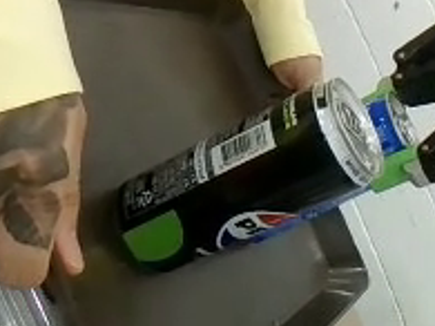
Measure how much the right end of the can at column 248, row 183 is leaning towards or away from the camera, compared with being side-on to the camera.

25 deg towards the camera

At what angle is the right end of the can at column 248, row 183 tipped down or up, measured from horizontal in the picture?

25 deg up

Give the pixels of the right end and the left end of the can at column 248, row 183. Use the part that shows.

column 372, row 126 and column 125, row 242

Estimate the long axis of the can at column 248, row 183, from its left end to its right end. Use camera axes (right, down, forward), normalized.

[0.81, -0.40, -0.43]

